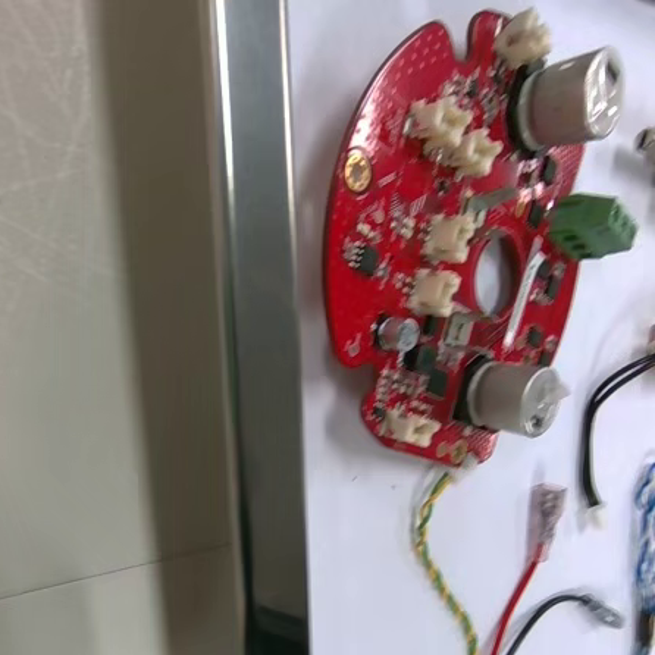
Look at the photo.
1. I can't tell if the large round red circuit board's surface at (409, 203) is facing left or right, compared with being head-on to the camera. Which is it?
Right
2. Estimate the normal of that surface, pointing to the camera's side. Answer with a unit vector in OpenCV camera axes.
[0.64, 0.03, -0.76]
